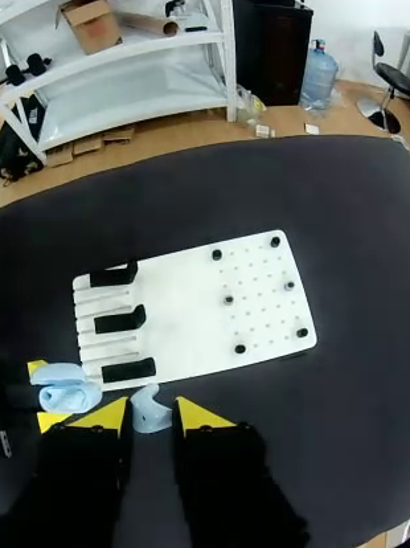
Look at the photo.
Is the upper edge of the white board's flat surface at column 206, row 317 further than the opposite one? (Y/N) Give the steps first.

Normal (right, down, forward): [-0.02, -0.33, -0.94]
Result: Y

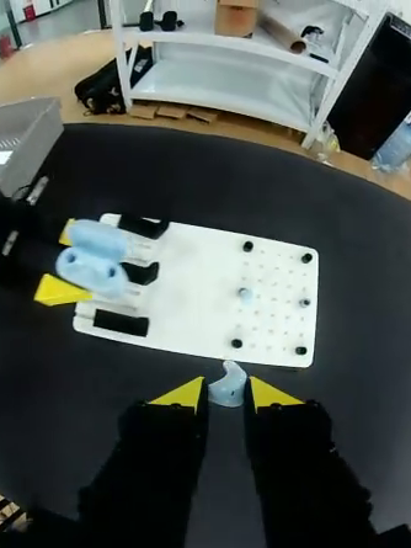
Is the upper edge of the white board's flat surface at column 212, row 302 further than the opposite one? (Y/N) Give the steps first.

Normal (right, down, forward): [0.06, -0.29, -0.95]
Result: Y

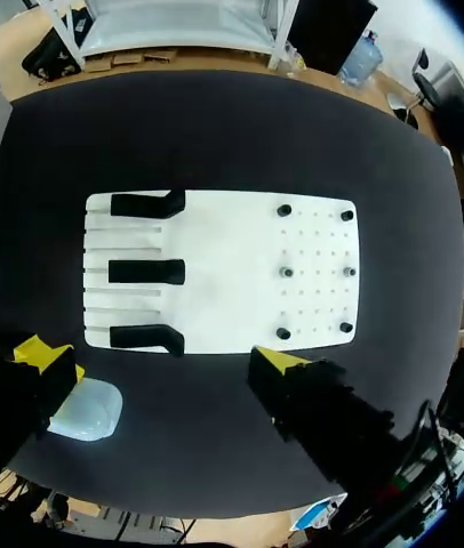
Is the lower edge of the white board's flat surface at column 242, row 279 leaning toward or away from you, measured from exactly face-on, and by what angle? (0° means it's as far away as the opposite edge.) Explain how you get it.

Normal (right, down, forward): [0.17, 0.01, -0.99]
Result: 2° away from me

